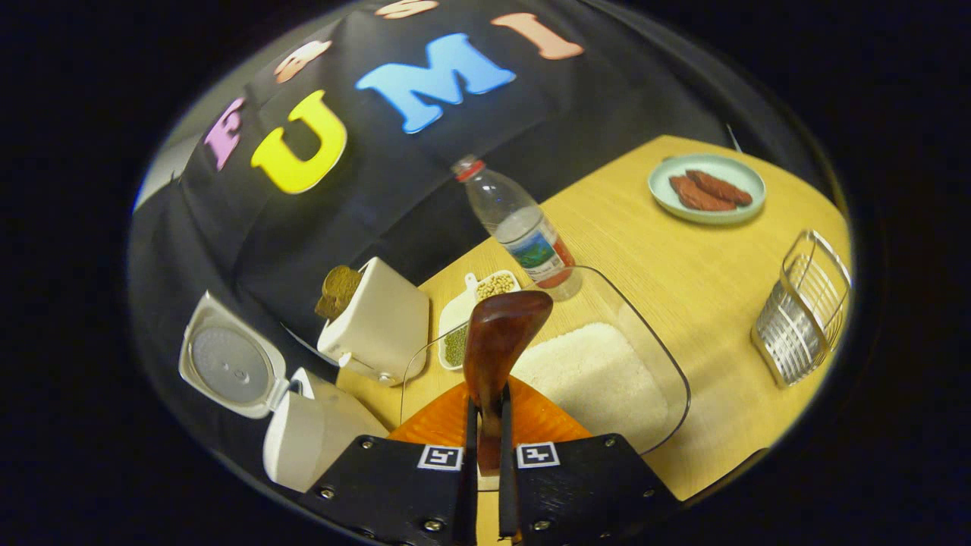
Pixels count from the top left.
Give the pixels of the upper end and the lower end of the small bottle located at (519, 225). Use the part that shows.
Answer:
(461, 159) and (571, 295)
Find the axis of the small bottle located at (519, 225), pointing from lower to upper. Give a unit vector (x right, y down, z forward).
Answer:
[-0.60, -0.71, -0.38]
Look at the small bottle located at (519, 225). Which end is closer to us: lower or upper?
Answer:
The upper end
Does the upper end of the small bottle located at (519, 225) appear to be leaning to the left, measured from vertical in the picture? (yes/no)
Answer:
Yes
